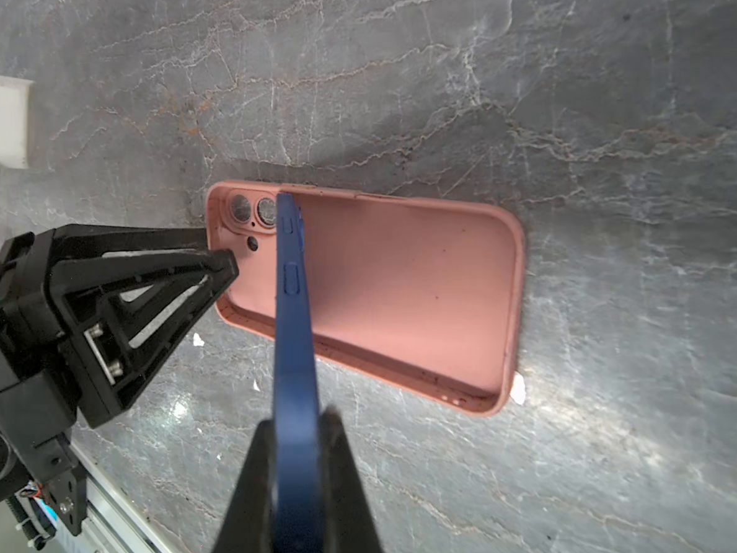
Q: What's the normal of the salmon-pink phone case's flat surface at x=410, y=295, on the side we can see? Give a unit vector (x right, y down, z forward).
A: x=-0.45, y=0.28, z=-0.85
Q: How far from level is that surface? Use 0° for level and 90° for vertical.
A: 1°.
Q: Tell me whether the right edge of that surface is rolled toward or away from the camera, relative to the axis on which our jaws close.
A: Toward the camera.
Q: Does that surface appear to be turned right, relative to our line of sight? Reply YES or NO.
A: NO
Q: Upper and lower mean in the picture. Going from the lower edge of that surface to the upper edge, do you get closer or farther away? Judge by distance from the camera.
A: Closer.
